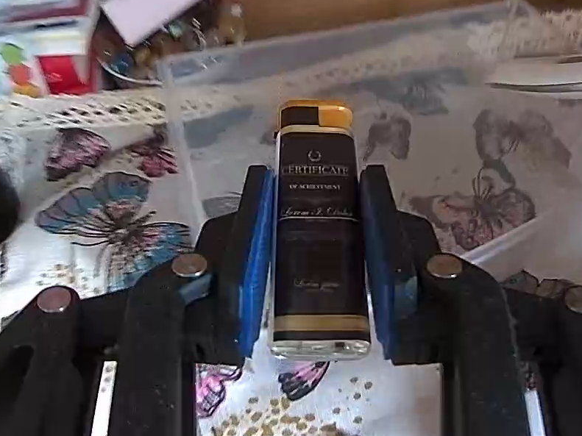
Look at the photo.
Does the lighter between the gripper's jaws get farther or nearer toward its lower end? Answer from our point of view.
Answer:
Nearer
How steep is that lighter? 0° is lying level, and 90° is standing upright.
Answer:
0 degrees
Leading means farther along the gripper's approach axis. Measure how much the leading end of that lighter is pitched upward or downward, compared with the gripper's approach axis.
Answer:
23 degrees upward
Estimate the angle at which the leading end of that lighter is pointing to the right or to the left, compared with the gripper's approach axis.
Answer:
1 degree to the left
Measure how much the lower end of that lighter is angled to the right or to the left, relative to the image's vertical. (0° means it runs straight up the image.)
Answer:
1 degree to the right
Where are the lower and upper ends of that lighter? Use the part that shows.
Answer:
x=318, y=359 and x=314, y=99
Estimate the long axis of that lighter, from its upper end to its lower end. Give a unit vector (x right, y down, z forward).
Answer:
x=-0.02, y=0.85, z=-0.53
